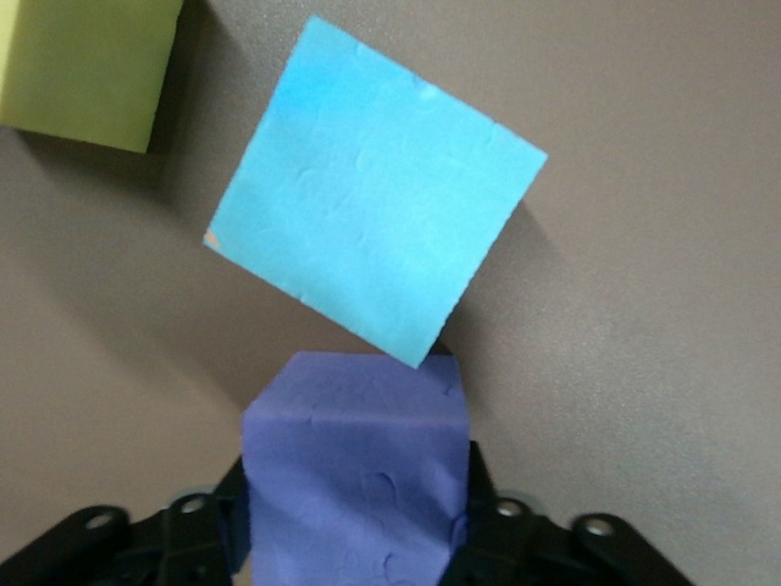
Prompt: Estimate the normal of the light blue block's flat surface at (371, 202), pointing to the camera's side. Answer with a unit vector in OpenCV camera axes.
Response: x=-0.09, y=0.16, z=-0.98

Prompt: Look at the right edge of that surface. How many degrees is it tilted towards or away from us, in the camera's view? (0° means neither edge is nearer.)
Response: 8 deg towards.

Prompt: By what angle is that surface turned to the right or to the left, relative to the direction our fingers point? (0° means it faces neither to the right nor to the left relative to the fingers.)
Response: 5 deg left.

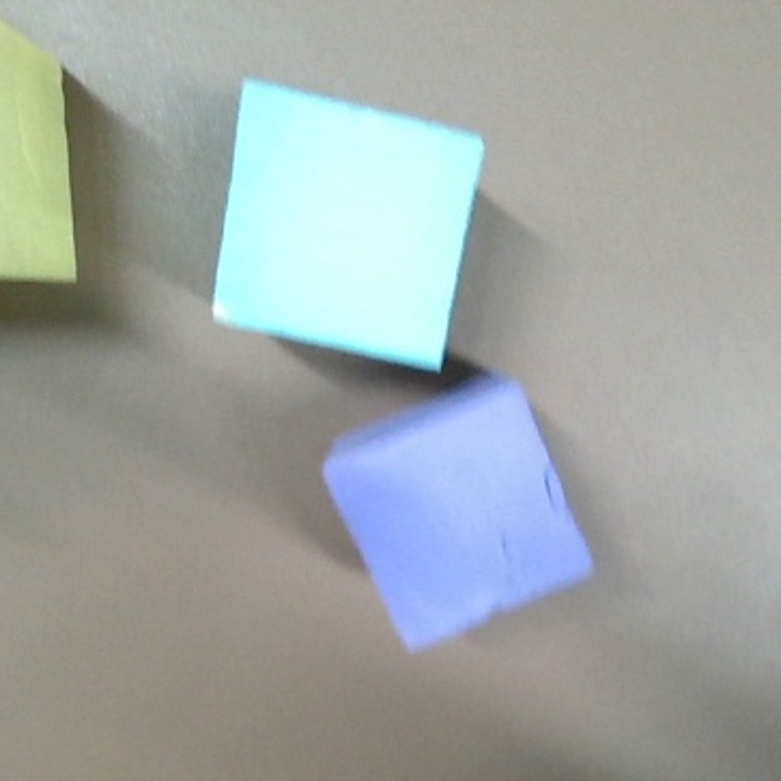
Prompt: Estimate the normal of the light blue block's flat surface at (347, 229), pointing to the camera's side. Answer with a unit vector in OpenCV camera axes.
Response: x=-0.01, y=0.08, z=-1.00

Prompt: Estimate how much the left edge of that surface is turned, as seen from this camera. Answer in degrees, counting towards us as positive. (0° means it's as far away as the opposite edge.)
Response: -3

